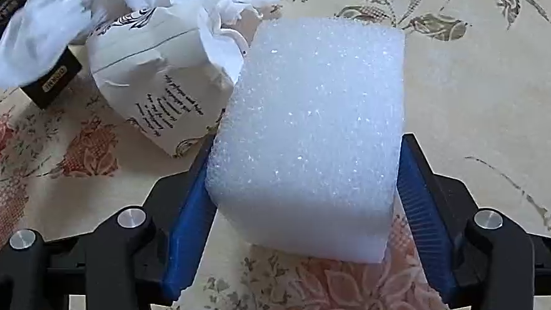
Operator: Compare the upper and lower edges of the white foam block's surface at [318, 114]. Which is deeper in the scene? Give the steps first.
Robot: Normal (right, down, forward): [-0.13, -0.38, -0.92]
Result: The upper edge.
